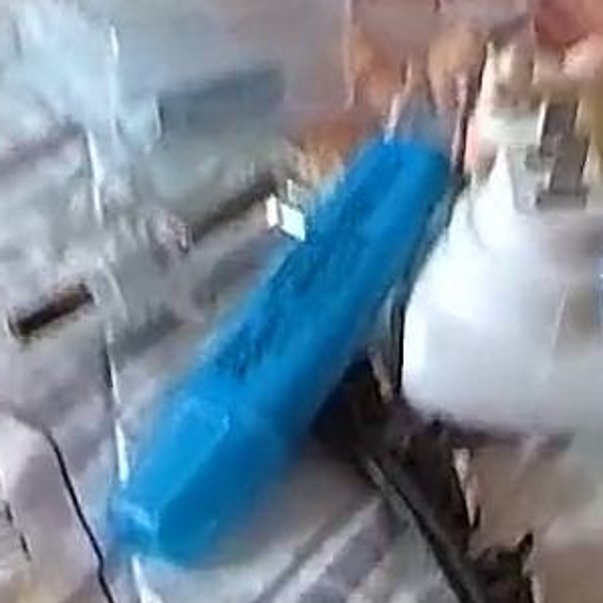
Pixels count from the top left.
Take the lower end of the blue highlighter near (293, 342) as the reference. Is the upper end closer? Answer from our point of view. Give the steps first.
Ends: upper (445, 110); lower (128, 563)
Axis, lower to upper (right, down, forward): x=0.52, y=-0.77, z=0.38
Result: no
